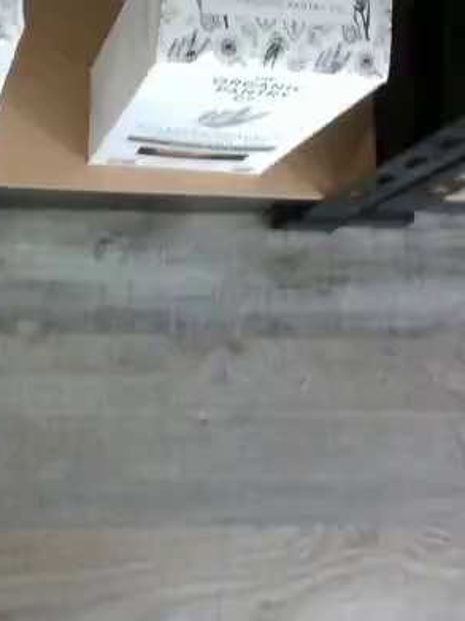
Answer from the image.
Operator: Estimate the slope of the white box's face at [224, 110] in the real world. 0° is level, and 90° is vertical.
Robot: 88 degrees
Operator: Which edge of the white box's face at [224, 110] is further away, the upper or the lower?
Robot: lower
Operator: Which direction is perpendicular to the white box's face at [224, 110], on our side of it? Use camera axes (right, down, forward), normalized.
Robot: x=-0.03, y=0.99, z=-0.15
